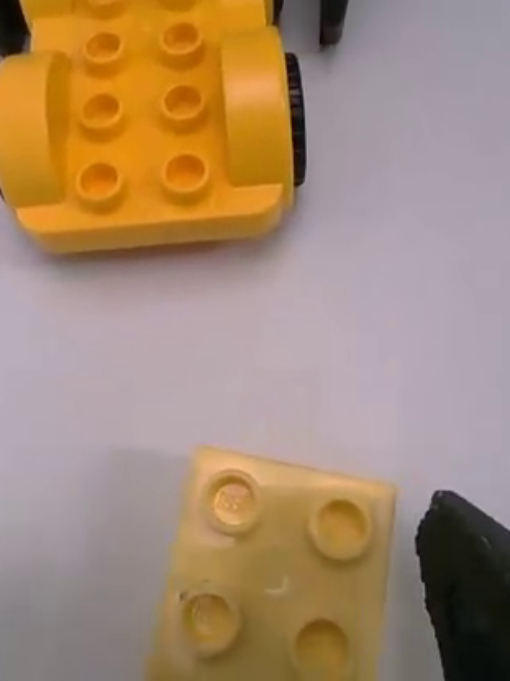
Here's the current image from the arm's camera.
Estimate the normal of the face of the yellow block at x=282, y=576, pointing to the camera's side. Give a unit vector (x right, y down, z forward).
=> (-0.04, -0.34, -0.94)
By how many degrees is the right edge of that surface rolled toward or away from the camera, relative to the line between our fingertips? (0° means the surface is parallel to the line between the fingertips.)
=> Toward the camera by 6 degrees
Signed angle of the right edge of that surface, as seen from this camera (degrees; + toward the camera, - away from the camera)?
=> 0
